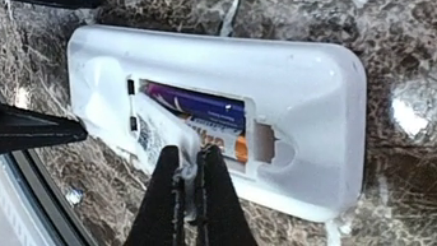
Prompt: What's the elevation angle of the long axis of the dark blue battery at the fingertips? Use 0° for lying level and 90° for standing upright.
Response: 1°

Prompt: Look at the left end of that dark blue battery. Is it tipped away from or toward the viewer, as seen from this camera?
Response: Away from the viewer

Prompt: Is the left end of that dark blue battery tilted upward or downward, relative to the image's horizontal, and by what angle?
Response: 15° upward

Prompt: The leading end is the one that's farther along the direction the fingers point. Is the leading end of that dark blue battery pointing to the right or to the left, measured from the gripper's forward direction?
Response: To the left

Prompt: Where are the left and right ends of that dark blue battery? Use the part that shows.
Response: 142,89 and 248,116

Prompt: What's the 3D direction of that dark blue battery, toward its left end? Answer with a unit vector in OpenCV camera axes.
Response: (-0.75, -0.21, 0.63)

